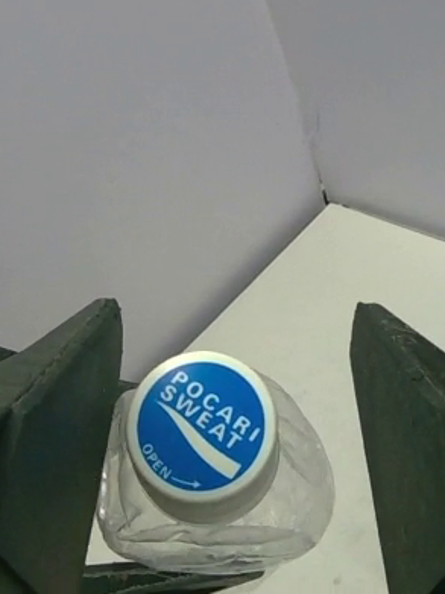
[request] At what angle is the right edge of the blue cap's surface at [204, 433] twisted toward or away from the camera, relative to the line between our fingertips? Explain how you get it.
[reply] Normal (right, down, forward): (0.05, -0.33, -0.94)
Line between the fingertips: (1.00, 0.00, -0.03)
Result: 4° away
